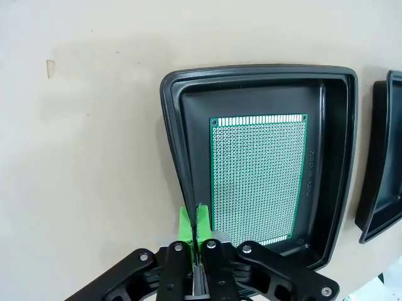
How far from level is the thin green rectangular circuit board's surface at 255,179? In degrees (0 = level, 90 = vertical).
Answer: 2 degrees
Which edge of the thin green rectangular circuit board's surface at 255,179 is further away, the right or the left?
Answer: Right
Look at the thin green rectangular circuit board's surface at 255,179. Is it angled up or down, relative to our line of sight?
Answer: Down
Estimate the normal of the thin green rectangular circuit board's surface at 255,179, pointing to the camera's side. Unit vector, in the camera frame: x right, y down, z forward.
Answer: (0.20, 0.30, -0.93)
